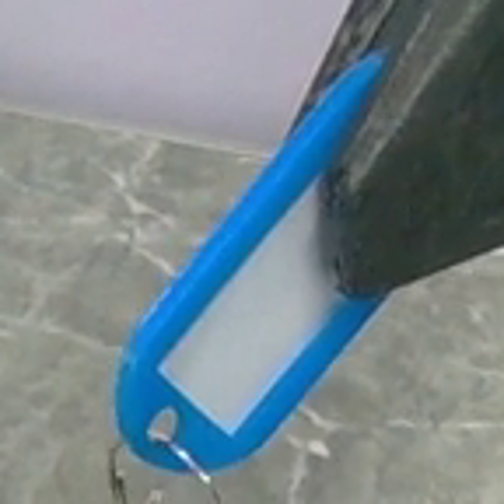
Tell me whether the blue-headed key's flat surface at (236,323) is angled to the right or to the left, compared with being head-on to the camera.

Right

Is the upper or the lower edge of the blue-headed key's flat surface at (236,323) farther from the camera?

Lower

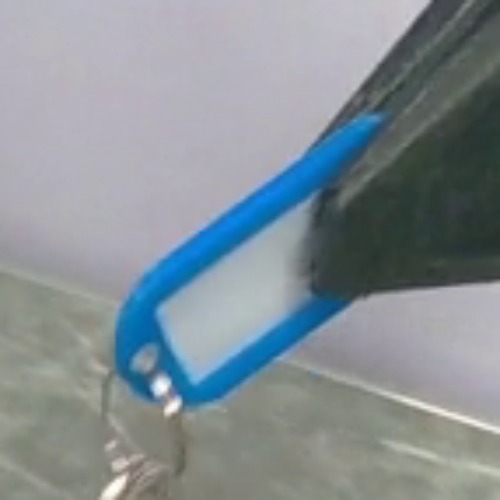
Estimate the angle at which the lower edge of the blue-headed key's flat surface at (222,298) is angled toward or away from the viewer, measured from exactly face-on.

16° away

